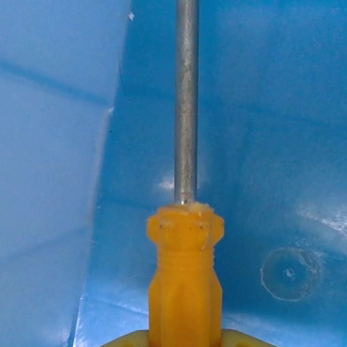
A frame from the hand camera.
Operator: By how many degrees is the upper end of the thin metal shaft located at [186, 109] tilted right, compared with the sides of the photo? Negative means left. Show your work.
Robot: Ends: upper [188, 0]; lower [184, 203]
Result: 1
